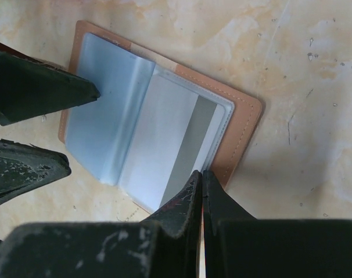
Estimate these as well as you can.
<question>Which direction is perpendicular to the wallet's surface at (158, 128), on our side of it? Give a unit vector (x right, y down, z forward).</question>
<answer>[-0.55, 0.10, -0.83]</answer>
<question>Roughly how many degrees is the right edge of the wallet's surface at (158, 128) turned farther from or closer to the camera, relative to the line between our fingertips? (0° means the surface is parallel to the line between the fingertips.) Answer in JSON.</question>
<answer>{"direction": "closer", "degrees": 26}</answer>
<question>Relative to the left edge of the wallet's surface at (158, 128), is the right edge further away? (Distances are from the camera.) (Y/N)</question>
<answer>N</answer>
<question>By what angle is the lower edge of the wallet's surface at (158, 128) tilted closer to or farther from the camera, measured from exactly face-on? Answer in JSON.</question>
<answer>{"direction": "farther", "degrees": 5}</answer>
